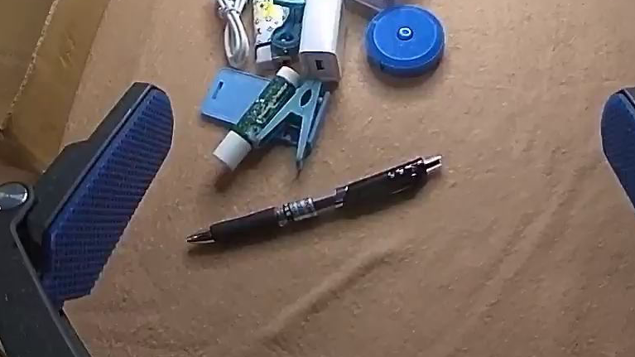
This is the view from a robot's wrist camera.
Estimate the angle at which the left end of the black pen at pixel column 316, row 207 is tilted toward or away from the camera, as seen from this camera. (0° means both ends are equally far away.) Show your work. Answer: Ends: left column 186, row 239; right column 443, row 164
Axis, right to left (right, down, forward): x=-0.95, y=0.31, z=0.04
Result: Away by 3 degrees
